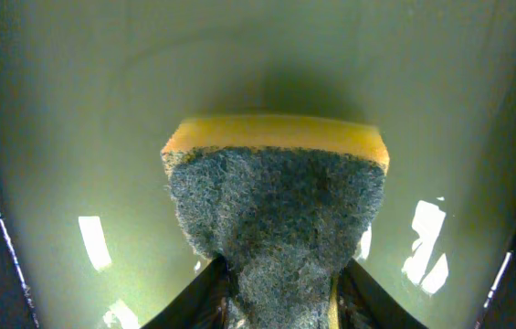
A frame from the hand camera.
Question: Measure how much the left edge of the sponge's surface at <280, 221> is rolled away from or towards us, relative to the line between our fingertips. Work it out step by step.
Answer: Normal (right, down, forward): x=-0.13, y=0.35, z=-0.93
Line between the fingertips: x=1.00, y=0.01, z=-0.09
Result: away by 3 degrees

